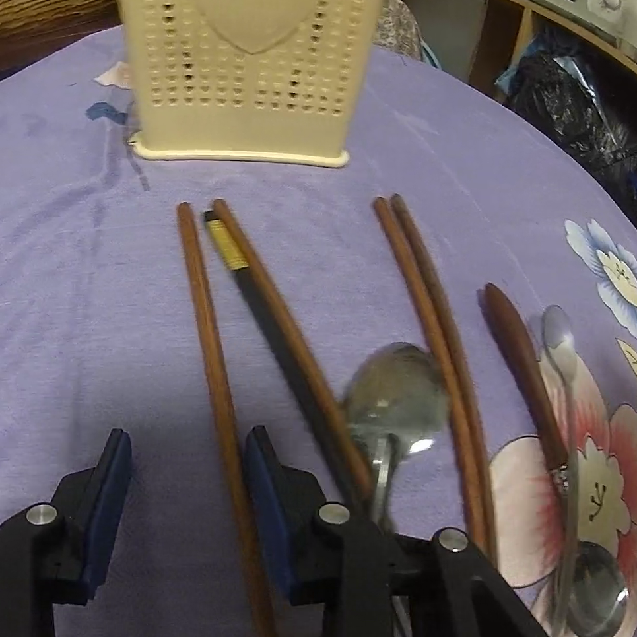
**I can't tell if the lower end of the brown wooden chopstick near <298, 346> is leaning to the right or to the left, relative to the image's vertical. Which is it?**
To the right

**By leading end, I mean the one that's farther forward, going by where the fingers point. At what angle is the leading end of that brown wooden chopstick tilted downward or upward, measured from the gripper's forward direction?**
Upward by 40°

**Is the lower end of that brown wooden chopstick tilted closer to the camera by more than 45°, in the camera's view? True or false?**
False

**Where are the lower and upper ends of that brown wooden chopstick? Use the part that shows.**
<369, 499> and <216, 198>

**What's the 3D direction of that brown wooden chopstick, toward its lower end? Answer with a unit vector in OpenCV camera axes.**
(0.45, 0.77, -0.46)

